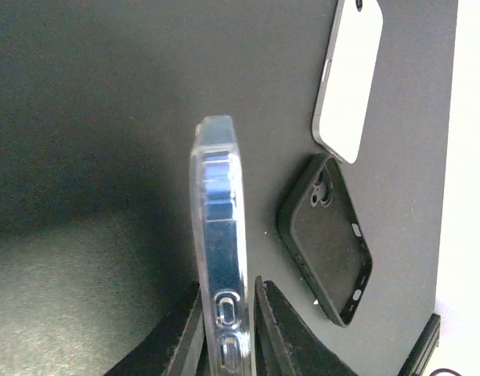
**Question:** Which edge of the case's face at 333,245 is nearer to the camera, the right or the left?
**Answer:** Left

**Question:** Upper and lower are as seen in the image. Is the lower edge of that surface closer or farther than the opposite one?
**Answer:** Farther

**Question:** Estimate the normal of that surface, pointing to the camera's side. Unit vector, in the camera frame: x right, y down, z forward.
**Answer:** [0.70, 0.10, -0.70]

